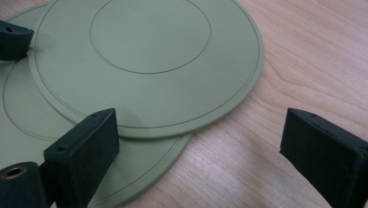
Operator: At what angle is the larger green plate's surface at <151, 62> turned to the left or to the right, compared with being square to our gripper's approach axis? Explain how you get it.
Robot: Normal (right, down, forward): [0.08, -0.40, -0.91]
Fingers: [-0.01, -0.31, 0.95]
Result: 6° to the right
